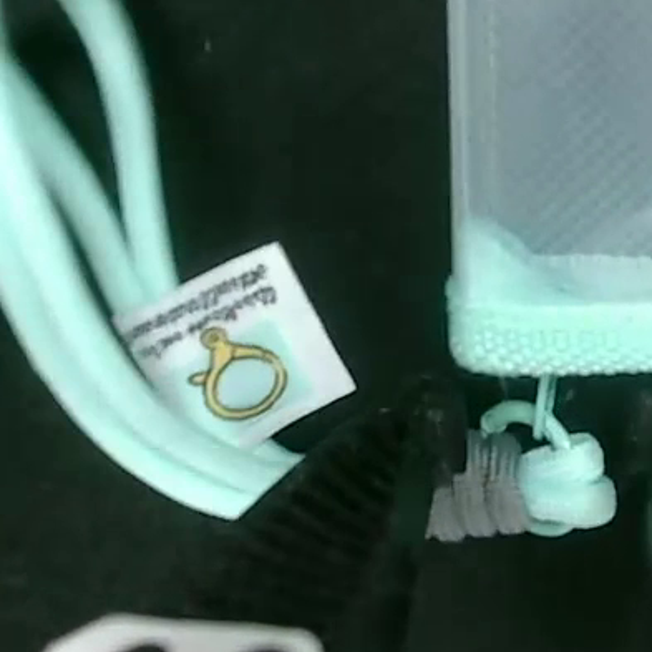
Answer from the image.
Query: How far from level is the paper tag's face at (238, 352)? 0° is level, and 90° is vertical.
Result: 3°.
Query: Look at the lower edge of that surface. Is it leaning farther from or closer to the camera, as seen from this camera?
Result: Farther from the camera.
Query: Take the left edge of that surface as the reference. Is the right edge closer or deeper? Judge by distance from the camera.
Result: Closer.
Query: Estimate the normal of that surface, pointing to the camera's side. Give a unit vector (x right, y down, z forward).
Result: x=-0.20, y=0.32, z=-0.93
